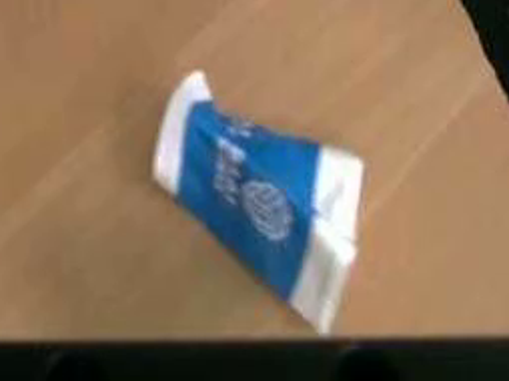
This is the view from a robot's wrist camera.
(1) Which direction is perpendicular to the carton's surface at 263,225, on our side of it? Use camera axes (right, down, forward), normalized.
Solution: [-0.39, 0.58, -0.72]
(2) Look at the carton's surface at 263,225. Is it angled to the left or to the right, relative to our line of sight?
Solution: To the left.
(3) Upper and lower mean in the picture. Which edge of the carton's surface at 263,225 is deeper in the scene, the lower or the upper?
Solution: The lower edge.
